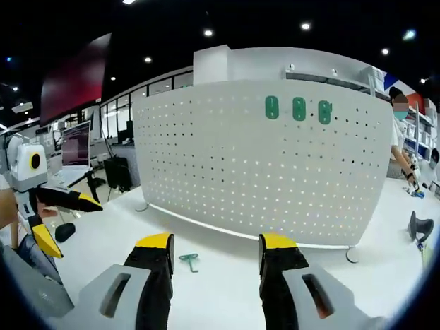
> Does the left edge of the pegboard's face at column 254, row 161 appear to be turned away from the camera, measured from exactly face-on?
Yes
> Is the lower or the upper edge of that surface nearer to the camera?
The upper edge
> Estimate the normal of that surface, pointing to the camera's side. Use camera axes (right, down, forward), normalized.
(-0.40, 0.27, -0.87)
